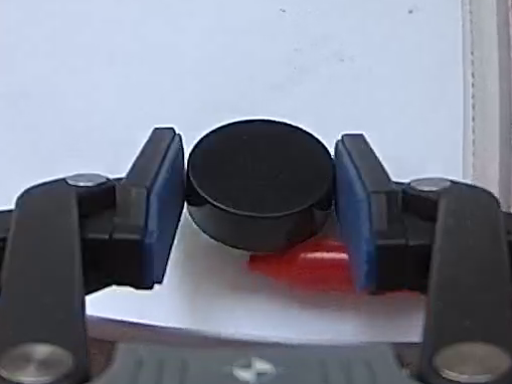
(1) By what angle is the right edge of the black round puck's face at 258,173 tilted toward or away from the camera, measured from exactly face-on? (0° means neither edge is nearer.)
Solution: toward the camera by 2°
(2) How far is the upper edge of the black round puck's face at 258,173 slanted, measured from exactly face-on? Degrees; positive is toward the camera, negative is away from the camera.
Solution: -37
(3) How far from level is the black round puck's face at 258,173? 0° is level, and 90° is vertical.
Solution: 15°
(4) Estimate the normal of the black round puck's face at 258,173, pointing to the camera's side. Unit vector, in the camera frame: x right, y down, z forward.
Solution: x=-0.03, y=-0.59, z=-0.81
